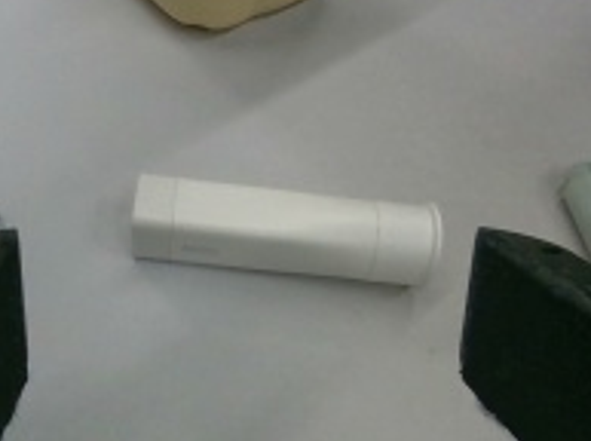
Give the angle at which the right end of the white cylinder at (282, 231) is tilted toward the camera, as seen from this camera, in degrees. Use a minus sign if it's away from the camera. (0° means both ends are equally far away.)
-6
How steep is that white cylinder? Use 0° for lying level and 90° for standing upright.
4 degrees
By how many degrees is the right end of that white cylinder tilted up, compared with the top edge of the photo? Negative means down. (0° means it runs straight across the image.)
-5
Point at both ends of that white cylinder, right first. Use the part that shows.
(440, 245) and (133, 218)
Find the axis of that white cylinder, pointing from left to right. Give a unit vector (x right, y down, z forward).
(0.99, 0.09, 0.11)
